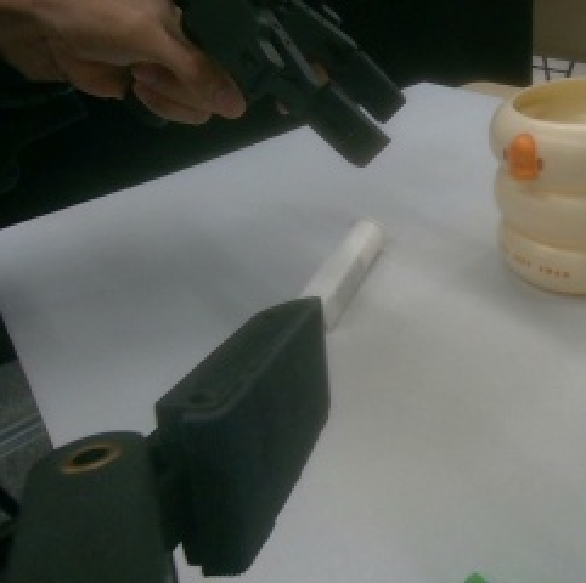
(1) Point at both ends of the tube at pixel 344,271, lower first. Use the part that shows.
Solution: 311,319 and 376,223
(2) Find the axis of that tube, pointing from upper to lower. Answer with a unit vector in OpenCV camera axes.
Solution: (-0.47, 0.66, -0.59)
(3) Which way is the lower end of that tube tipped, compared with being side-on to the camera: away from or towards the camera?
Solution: towards
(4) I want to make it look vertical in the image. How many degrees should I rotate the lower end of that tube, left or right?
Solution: turn it 34° right
